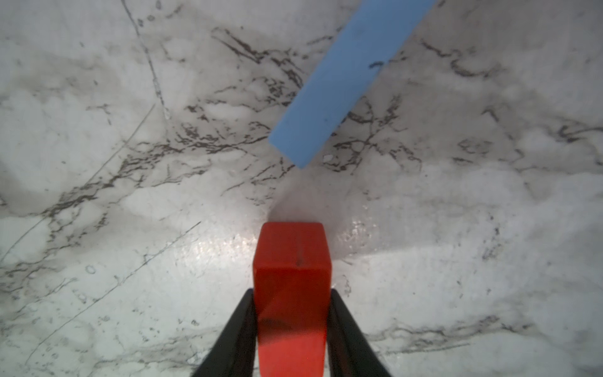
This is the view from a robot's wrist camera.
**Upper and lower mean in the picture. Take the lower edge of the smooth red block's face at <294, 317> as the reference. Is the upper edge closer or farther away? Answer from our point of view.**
Closer

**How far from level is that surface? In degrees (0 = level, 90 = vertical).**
2°

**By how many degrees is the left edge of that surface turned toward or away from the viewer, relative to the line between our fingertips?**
1° away from the viewer

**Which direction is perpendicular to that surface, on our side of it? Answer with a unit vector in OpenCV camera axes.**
(0.02, 0.33, -0.95)

